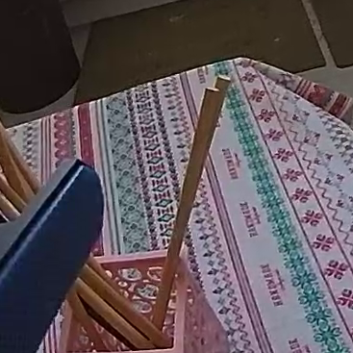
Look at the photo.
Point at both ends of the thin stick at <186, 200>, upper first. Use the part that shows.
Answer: <220, 74> and <157, 325>
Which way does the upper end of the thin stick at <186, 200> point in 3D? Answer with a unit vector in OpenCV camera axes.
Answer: x=0.24, y=-0.89, z=-0.38
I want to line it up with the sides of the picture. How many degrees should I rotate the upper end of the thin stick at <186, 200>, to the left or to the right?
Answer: turn it left by 14 degrees
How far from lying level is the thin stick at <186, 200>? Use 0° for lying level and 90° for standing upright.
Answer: 53 degrees
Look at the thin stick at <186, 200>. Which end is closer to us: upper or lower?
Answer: upper
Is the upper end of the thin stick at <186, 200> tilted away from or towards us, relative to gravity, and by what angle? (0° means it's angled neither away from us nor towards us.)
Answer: away by 14 degrees
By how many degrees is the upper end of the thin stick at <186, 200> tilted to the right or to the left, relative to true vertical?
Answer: right by 36 degrees
